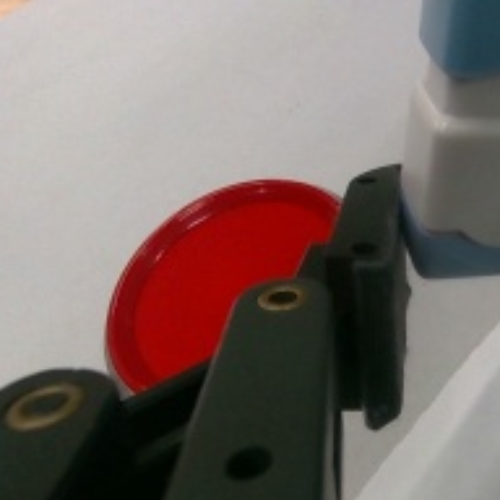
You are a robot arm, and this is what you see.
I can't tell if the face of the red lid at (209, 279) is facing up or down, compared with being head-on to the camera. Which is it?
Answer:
up
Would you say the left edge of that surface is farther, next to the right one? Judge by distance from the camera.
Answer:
yes
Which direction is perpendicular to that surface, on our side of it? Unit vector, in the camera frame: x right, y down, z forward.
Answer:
[-0.40, -0.56, -0.72]
